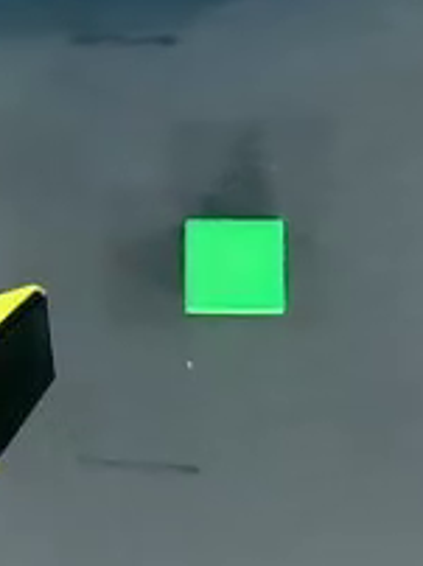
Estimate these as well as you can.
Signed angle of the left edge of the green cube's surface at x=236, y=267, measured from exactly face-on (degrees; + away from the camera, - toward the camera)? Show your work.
Normal (right, down, forward): [-0.07, 0.06, -1.00]
Result: 2
